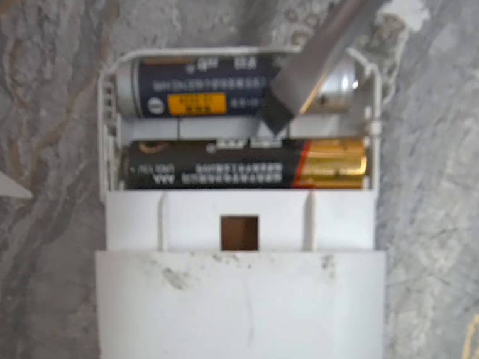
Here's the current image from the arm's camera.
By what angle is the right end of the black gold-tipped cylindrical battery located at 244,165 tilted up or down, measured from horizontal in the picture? 0 degrees
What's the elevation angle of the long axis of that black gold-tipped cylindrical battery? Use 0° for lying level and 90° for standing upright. 0 degrees
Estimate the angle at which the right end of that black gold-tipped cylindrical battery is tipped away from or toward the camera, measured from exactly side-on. 0 degrees
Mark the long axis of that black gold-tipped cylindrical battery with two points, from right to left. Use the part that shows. 368,164 and 121,165
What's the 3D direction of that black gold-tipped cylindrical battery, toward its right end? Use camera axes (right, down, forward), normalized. x=1.00, y=0.00, z=-0.02
